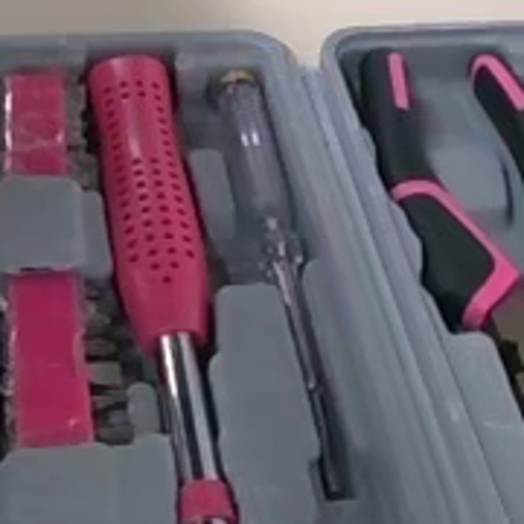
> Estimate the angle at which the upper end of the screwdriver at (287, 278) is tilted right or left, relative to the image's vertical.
15° left.
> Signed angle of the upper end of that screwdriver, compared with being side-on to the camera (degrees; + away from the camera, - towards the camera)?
40
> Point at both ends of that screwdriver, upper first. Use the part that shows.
(233, 70) and (344, 498)
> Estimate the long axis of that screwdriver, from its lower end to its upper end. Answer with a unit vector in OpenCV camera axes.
[-0.18, -0.75, 0.64]
